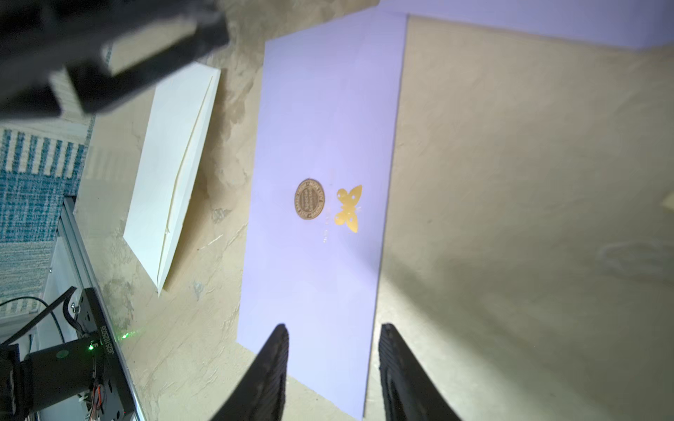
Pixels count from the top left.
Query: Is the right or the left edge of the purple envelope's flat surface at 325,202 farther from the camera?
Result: Left.
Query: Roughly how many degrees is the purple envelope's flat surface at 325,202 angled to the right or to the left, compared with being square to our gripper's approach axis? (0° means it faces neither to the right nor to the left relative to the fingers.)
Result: 34° left.
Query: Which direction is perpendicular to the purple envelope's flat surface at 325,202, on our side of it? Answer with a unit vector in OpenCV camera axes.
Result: (-0.50, -0.03, -0.87)
